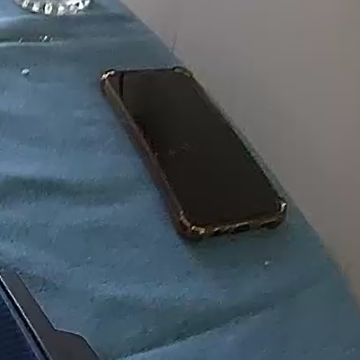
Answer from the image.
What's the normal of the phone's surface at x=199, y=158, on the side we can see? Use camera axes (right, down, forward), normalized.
(0.25, -0.74, -0.63)

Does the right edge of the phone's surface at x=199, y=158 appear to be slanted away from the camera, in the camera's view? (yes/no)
Yes

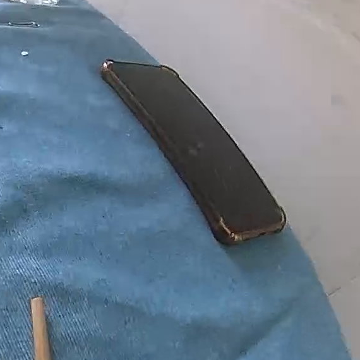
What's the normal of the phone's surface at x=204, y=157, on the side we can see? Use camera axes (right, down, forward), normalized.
(0.51, -0.63, -0.58)

